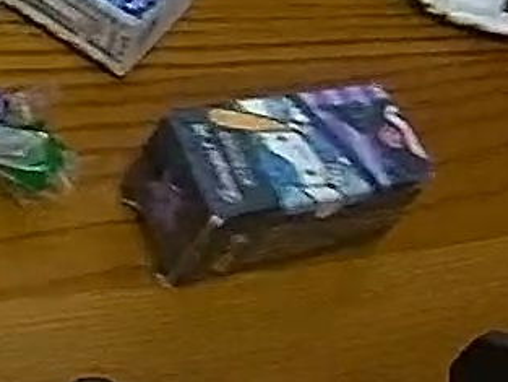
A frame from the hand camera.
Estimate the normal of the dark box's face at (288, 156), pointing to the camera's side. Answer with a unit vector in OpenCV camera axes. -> [0.38, -0.56, -0.73]
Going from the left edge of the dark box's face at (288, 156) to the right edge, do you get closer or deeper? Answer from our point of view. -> Deeper
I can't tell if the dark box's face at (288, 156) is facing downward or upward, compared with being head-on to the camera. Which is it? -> Upward
